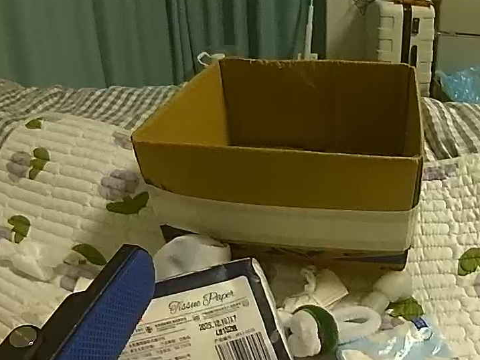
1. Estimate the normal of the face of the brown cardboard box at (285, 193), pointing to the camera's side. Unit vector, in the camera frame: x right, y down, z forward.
x=-0.30, y=0.55, z=-0.78
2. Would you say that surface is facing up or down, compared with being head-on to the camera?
down
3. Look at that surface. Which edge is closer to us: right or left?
the right edge
